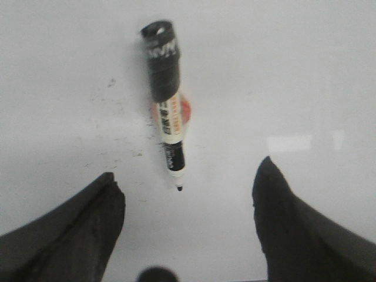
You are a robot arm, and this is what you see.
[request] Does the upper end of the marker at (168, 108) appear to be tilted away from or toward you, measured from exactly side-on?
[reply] toward
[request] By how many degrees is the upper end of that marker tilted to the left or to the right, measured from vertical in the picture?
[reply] left by 7 degrees
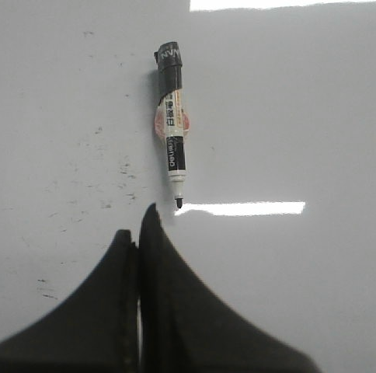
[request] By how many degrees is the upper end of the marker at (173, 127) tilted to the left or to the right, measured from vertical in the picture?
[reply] left by 4 degrees
